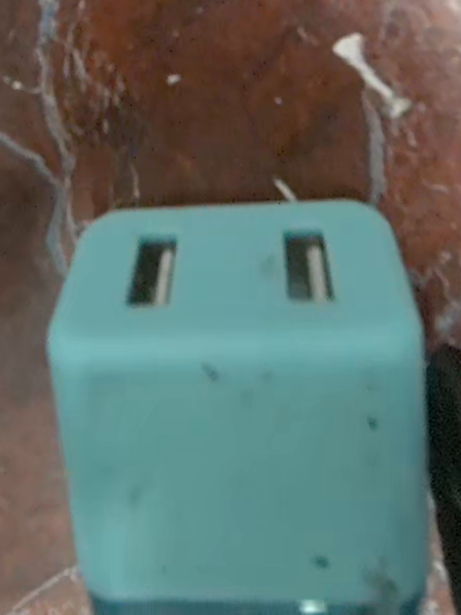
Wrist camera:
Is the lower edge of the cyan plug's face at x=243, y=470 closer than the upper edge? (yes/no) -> no
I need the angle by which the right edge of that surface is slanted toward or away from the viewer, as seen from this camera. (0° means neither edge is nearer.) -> toward by 1 degree
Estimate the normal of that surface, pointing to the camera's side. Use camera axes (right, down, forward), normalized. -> [-0.02, 0.58, -0.81]
